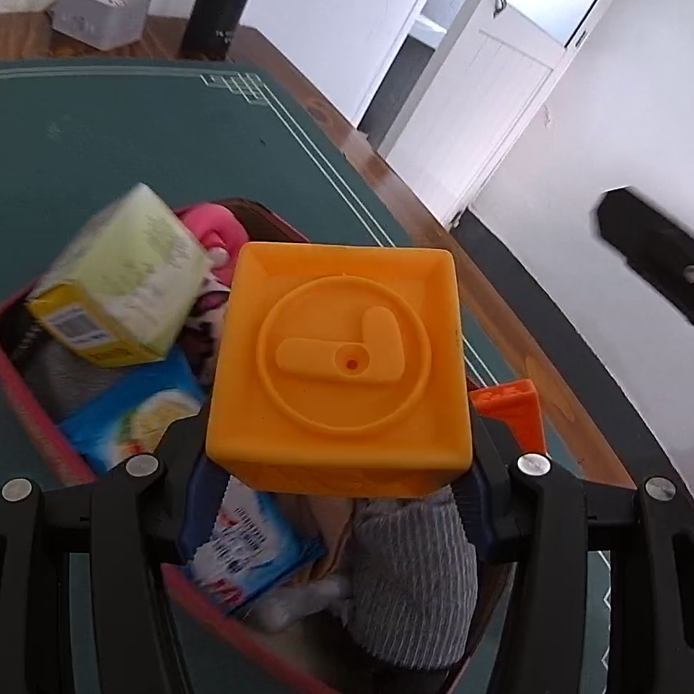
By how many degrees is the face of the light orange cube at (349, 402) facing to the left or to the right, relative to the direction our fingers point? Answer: 0°.
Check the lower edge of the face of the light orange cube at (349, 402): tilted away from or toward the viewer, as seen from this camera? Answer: Toward the viewer.
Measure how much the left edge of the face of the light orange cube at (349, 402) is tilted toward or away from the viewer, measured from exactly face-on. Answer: 2° toward the viewer.
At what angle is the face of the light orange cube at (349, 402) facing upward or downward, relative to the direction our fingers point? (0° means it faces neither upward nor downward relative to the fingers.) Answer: 45° upward.
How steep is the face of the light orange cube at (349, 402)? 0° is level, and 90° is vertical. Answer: 29°.
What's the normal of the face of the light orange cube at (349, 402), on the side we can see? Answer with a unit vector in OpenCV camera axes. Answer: x=0.03, y=-0.32, z=-0.95
